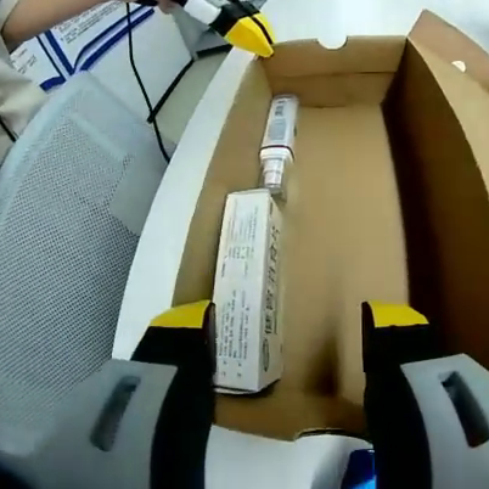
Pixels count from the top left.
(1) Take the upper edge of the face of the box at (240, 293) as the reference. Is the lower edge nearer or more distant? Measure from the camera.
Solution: Nearer
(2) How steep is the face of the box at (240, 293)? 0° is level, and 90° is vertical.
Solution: 4°
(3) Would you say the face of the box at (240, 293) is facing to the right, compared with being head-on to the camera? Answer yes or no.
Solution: No
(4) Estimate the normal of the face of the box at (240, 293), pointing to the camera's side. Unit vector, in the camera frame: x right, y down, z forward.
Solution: (-0.26, -0.38, -0.89)
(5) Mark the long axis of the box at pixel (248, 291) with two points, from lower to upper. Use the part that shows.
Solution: (249, 392) and (251, 189)
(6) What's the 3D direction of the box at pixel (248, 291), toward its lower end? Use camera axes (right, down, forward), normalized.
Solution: (-0.04, 0.95, -0.32)
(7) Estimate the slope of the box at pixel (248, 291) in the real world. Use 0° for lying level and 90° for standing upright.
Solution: 4°
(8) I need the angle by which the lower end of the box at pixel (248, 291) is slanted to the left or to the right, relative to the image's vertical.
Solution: 0°
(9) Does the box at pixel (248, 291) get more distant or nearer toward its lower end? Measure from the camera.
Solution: Nearer
